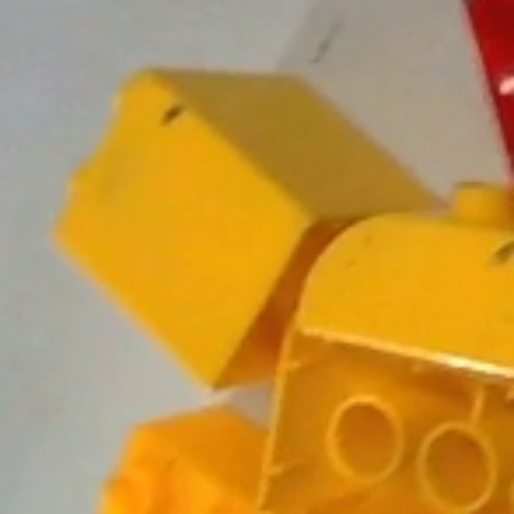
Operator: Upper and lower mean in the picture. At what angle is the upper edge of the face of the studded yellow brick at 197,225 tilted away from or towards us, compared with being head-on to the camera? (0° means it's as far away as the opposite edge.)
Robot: Towards us by 3 degrees
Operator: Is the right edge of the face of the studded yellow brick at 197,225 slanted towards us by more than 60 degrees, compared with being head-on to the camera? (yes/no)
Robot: No
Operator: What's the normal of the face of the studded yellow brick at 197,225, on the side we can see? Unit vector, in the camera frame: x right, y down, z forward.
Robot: [-0.68, 0.06, -0.73]
